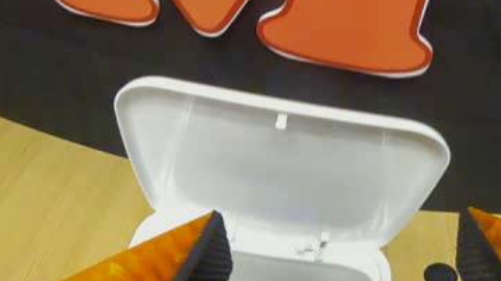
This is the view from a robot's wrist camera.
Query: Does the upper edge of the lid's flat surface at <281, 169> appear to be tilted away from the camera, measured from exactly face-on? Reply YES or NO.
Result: NO
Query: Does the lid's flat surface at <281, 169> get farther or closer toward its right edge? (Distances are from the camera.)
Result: Closer
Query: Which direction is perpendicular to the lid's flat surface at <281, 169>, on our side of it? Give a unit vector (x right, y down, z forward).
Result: x=-0.22, y=0.80, z=-0.55
